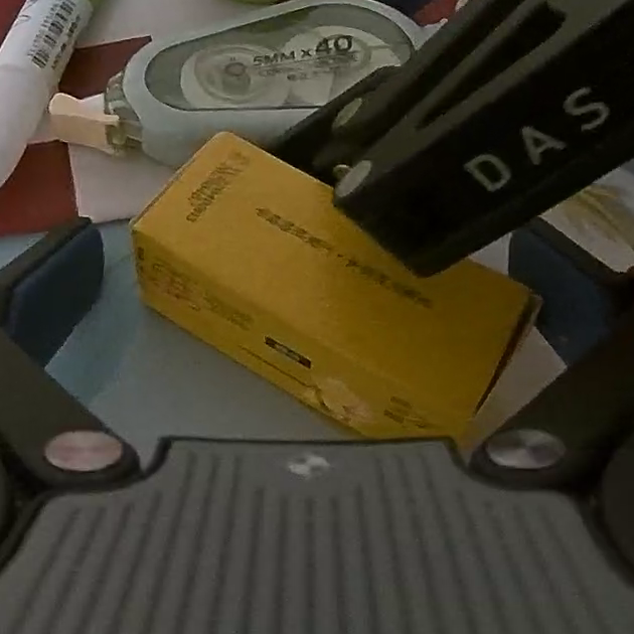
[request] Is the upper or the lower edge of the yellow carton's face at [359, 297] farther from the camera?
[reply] Upper.
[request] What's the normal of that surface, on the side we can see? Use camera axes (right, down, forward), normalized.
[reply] (0.05, -0.42, -0.90)
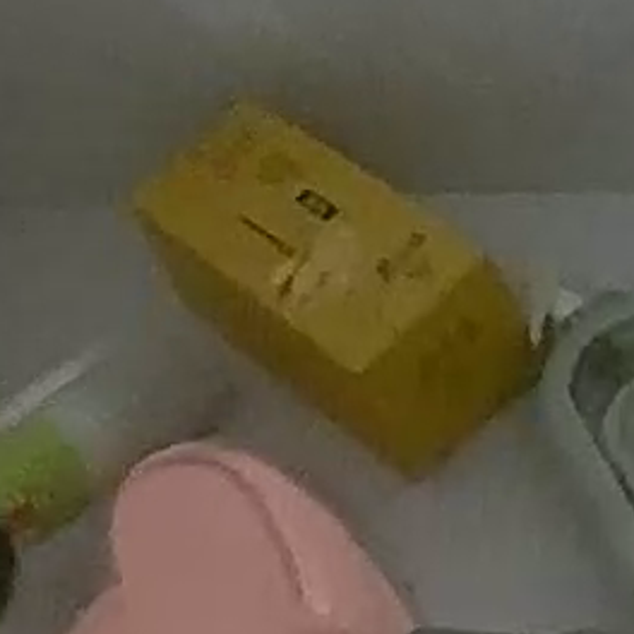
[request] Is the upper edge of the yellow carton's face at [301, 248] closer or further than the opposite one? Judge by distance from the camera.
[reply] Further.
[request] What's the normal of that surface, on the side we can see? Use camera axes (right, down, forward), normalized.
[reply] (-0.37, -0.57, -0.73)
